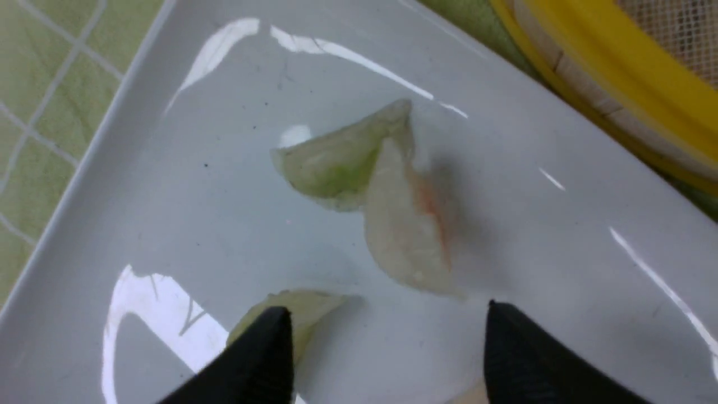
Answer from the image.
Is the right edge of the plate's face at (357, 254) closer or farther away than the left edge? closer
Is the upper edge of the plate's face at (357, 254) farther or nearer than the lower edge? nearer
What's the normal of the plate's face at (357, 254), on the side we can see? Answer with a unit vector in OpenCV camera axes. (-0.29, 0.14, -0.95)
